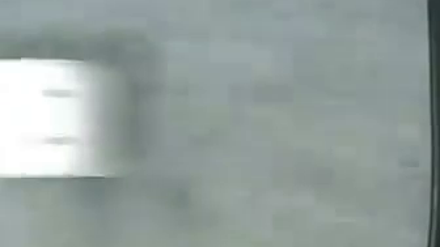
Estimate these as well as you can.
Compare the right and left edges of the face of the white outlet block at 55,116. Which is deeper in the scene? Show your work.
Normal (right, down, forward): x=-0.28, y=-0.13, z=-0.95
Result: left
